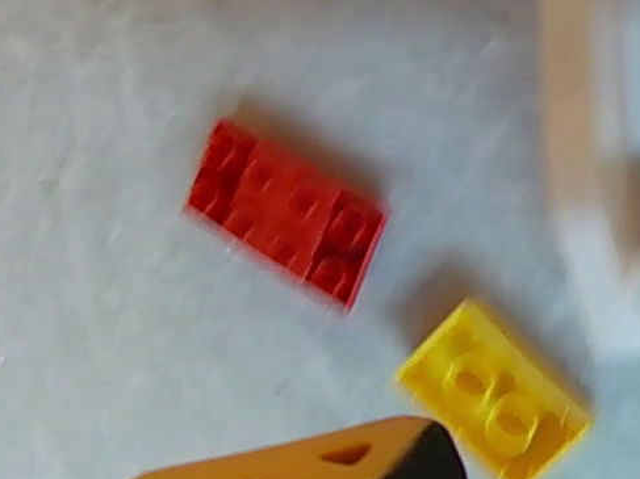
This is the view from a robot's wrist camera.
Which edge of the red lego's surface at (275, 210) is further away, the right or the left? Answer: the left edge
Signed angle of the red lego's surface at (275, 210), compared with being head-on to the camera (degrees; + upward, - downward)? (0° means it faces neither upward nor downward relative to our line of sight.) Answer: -1
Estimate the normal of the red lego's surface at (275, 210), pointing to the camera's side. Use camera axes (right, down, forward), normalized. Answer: [-0.41, 0.04, -0.91]
